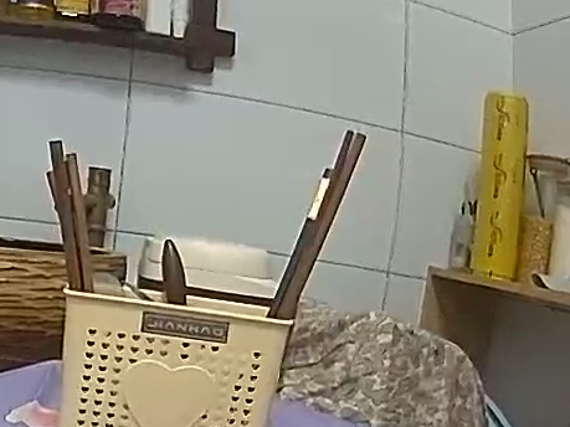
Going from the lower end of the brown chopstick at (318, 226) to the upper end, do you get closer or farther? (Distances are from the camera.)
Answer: Closer
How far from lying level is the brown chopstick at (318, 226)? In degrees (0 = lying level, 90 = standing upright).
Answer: 70 deg
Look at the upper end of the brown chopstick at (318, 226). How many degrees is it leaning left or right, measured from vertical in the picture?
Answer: Right by 24 deg
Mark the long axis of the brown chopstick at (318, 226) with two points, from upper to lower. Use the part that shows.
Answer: (358, 131) and (275, 319)
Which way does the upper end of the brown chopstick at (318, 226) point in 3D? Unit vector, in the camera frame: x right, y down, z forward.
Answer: x=0.41, y=-0.90, z=-0.15
